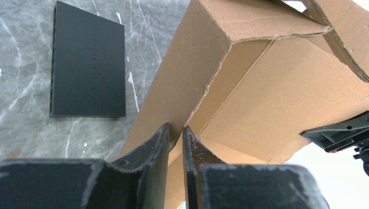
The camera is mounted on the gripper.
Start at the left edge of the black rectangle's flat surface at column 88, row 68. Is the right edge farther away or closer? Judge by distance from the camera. Farther away
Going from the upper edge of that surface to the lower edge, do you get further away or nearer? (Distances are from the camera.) Nearer
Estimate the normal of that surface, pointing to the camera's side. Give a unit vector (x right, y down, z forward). (0.69, -0.14, -0.71)
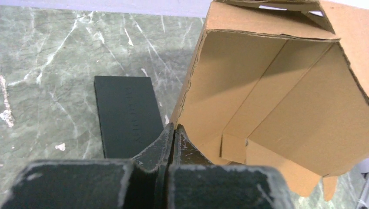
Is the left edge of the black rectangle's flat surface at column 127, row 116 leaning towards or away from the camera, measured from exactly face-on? Towards
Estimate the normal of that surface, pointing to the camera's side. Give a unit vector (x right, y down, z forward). (0.45, -0.44, -0.78)
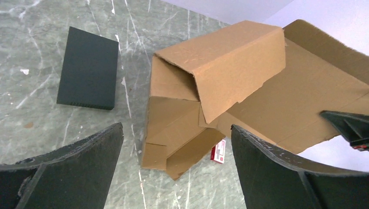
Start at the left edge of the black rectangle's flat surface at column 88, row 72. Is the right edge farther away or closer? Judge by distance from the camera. Farther away
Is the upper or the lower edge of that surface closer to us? Lower
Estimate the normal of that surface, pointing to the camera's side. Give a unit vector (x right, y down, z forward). (0.58, -0.28, -0.77)
